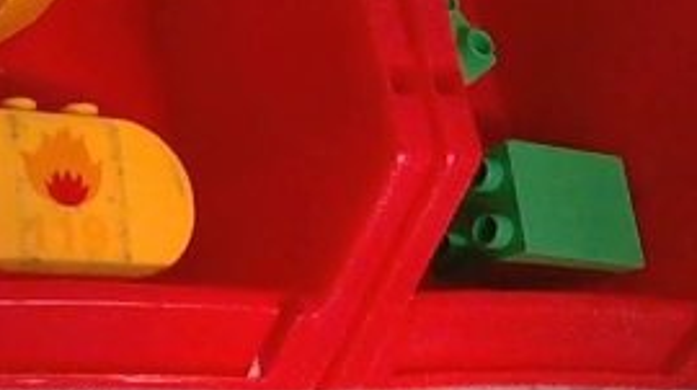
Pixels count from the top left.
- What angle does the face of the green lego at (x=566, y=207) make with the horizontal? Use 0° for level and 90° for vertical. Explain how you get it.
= Normal (right, down, forward): [0.60, -0.30, -0.74]
Up: [0.62, -0.33, -0.71]
Result: 3°
